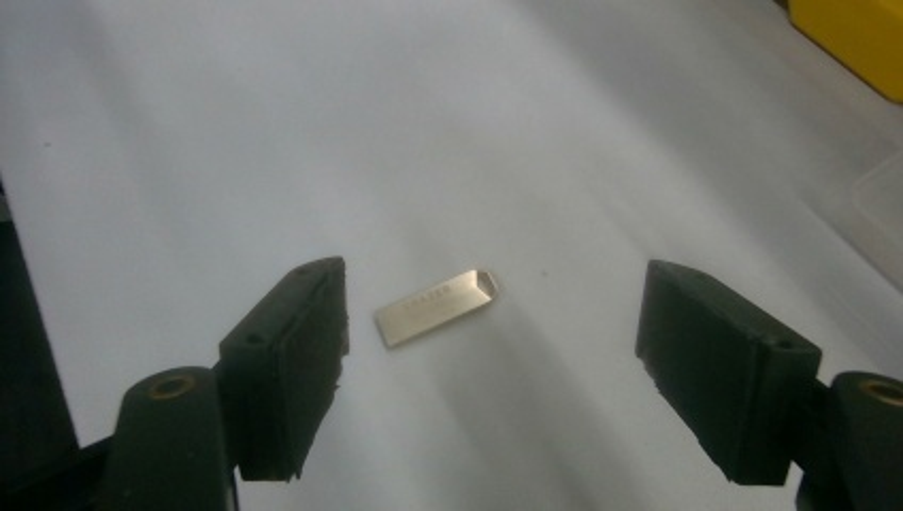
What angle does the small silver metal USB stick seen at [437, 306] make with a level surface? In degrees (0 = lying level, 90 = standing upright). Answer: 0 degrees
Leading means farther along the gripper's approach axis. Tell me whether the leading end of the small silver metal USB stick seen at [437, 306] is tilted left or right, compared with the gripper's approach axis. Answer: right
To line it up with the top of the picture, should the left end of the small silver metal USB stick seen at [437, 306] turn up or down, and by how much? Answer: turn it 25 degrees up
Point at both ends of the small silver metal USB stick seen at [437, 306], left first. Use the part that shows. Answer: [380, 332] and [493, 279]
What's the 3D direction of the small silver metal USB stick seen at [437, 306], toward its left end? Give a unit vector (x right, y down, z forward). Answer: (-0.90, 0.41, -0.16)
